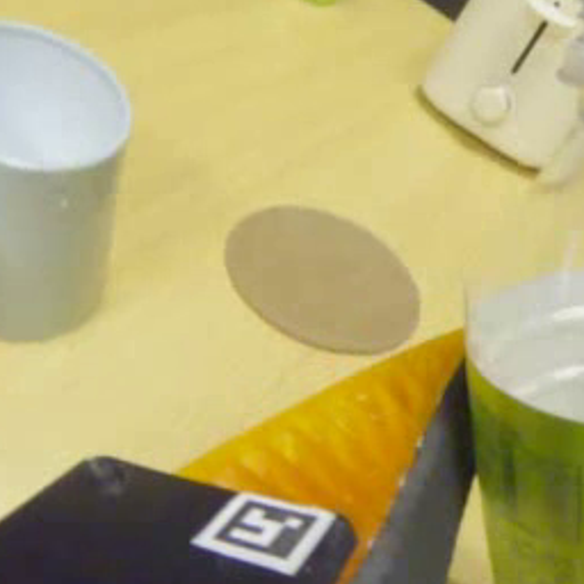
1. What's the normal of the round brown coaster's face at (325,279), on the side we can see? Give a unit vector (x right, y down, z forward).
(0.37, -0.62, -0.70)
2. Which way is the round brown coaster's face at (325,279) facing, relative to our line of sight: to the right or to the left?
To the right
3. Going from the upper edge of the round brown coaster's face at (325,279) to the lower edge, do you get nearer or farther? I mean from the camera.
Nearer
